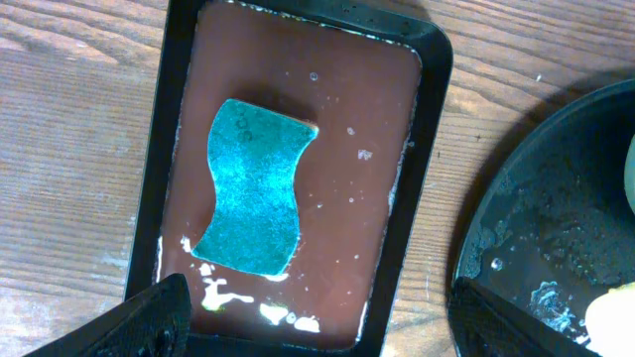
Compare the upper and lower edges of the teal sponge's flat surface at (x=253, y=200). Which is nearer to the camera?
Upper
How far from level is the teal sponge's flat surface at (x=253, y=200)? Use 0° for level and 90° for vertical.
5 degrees
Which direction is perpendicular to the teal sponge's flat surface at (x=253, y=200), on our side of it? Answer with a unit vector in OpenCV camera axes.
(0.16, 0.16, -0.97)
